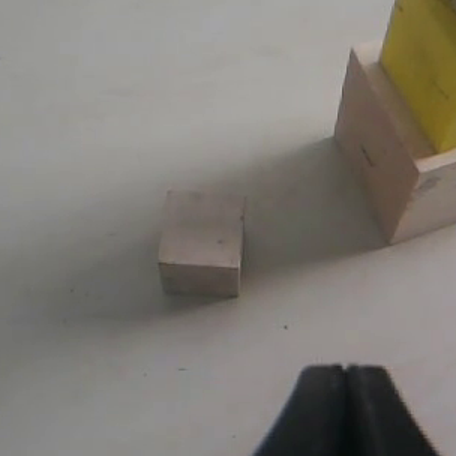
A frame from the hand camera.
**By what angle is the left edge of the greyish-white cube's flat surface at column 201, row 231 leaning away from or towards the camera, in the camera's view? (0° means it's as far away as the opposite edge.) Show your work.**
Normal (right, down, forward): x=-0.01, y=-0.45, z=-0.89
Result: 3 degrees away

